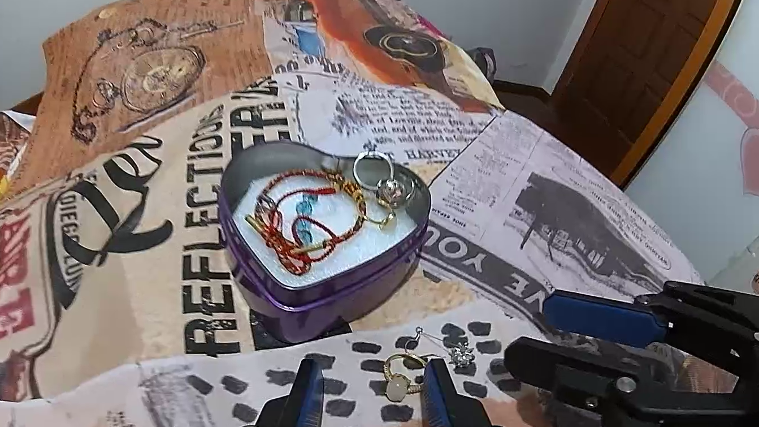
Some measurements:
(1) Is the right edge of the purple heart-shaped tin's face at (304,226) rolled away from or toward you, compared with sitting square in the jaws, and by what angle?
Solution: Away by 12°.
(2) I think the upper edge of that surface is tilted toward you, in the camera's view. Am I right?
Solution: No.
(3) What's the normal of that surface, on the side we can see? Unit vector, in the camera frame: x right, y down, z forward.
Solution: x=0.23, y=-0.74, z=-0.63
